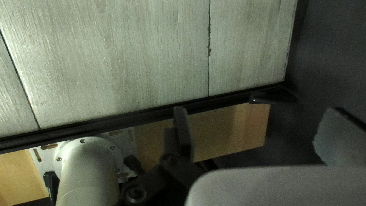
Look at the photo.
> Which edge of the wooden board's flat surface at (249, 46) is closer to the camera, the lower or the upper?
The upper edge.
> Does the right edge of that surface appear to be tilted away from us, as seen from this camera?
Yes.
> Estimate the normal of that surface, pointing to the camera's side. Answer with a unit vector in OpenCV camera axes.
[0.32, 0.43, -0.84]
